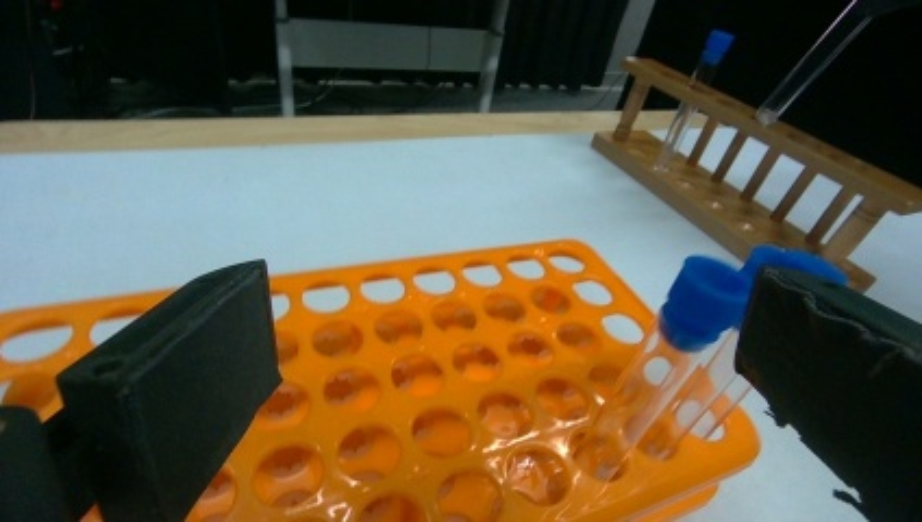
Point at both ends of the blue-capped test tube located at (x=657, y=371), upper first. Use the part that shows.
(x=730, y=267) and (x=586, y=472)
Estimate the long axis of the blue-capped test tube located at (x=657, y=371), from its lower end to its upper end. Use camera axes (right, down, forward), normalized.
x=0.15, y=-0.75, z=-0.65
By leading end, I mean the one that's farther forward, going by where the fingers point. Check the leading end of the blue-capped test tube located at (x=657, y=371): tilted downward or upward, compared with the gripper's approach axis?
down
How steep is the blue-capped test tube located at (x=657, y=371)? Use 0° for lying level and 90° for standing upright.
88°
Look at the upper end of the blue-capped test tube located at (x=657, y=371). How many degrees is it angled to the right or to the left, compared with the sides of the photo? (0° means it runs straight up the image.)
35° right
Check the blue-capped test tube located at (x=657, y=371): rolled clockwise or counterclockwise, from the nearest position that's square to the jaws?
CW
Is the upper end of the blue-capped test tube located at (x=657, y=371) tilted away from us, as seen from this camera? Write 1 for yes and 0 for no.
0
